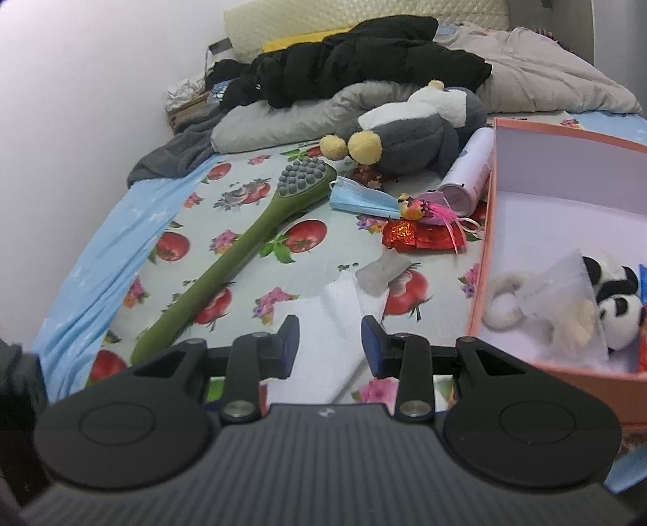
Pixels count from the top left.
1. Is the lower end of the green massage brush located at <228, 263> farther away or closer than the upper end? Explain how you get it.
Ends: lower <134, 367>; upper <329, 164>
Axis, upper to lower (right, down, forward): x=-0.59, y=0.70, z=-0.41
Result: closer
